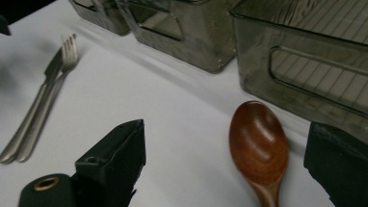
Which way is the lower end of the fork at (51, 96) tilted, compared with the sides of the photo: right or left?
Left
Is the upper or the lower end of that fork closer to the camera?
The lower end
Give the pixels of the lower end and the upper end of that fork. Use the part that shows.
(19, 161) and (80, 37)
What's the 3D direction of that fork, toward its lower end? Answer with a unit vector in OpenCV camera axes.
[0.01, 0.77, -0.64]
